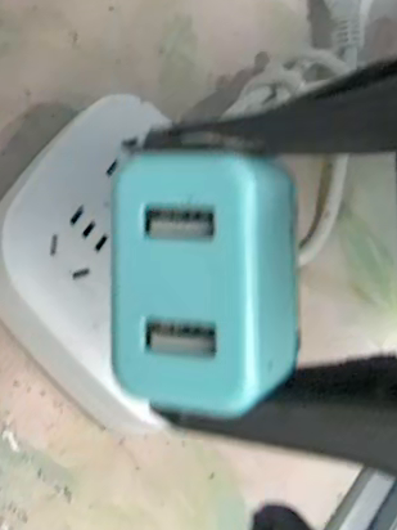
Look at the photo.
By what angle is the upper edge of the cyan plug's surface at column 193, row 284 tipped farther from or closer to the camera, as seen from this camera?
5 degrees closer

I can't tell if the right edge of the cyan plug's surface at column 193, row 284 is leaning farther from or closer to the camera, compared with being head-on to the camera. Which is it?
Closer

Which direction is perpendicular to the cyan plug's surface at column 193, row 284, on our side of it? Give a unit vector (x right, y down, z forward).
[-0.25, 0.07, -0.97]

